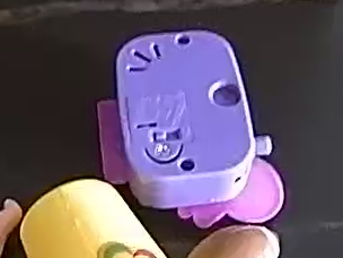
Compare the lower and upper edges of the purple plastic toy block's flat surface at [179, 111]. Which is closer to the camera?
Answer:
The lower edge.
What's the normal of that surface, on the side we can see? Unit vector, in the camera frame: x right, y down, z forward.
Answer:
(0.02, -0.58, -0.81)
